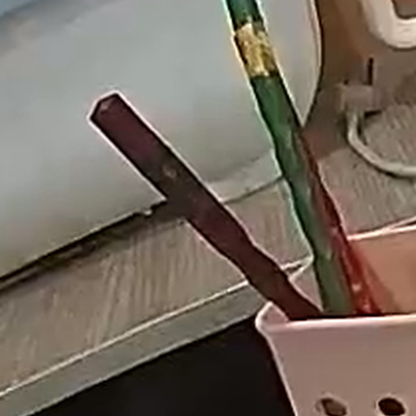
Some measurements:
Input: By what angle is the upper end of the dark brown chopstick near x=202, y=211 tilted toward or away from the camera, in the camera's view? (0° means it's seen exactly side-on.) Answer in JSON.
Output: {"direction": "toward", "degrees": 21}
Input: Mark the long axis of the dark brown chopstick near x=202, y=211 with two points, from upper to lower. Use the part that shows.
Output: x=98, y=101 and x=309, y=320
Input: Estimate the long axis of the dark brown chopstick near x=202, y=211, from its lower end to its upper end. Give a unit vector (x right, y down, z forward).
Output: [-0.66, -0.67, -0.35]
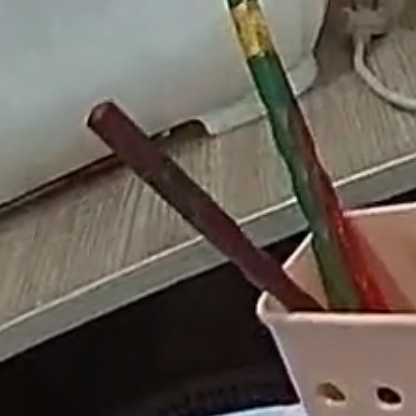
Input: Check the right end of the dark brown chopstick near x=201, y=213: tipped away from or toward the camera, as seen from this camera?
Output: away
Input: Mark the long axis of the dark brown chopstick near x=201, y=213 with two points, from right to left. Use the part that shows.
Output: x=313, y=318 and x=93, y=107
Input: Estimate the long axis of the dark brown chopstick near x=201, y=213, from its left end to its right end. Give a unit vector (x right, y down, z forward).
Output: [0.69, 0.64, 0.35]
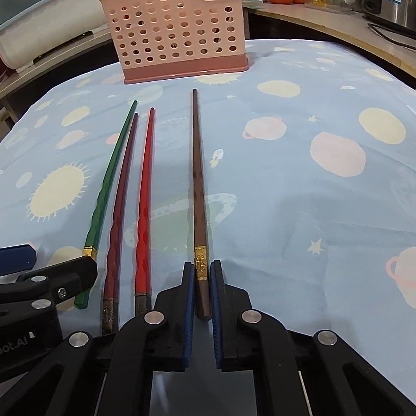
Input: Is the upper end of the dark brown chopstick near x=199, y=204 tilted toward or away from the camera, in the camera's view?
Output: away
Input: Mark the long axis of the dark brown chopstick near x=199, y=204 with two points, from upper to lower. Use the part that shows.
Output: x=194, y=89 and x=203, y=320
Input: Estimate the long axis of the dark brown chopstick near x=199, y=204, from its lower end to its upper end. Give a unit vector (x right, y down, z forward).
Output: [-0.05, -0.77, 0.63]
